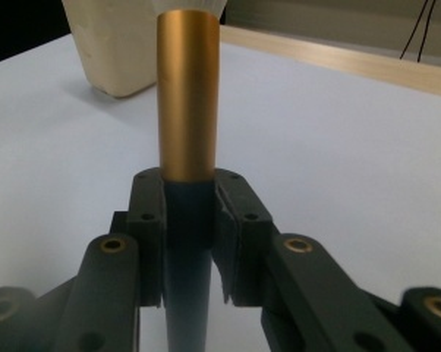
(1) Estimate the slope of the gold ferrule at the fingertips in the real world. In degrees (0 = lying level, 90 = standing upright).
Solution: 62°
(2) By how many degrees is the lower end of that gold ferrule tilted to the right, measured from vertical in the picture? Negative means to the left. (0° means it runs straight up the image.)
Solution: 1
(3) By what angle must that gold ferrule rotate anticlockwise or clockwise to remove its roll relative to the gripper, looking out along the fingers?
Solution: turn it 2° clockwise
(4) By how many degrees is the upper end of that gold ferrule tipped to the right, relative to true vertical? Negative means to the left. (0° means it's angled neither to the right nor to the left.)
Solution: 6
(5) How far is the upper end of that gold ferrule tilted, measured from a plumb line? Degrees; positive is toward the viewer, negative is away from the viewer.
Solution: -28
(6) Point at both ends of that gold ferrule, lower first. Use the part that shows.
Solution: <189, 181> and <187, 10>
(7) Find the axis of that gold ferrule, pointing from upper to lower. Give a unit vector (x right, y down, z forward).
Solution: x=-0.01, y=0.97, z=0.25
